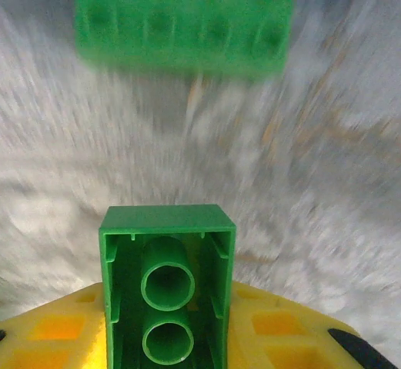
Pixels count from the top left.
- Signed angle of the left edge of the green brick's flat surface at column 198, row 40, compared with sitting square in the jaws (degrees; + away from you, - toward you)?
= -7
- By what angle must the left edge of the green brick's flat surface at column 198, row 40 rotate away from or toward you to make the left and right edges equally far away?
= turn it 14° away from me
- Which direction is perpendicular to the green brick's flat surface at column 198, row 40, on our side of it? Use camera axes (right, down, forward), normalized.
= x=0.24, y=0.20, z=-0.95
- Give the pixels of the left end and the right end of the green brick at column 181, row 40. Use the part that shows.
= column 76, row 35 and column 289, row 46
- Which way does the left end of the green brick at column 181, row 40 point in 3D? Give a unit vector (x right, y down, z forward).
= x=-0.97, y=0.01, z=-0.24
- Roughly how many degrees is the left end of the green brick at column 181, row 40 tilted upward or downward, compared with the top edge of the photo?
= 3° up
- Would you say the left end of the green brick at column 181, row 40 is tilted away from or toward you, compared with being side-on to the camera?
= toward
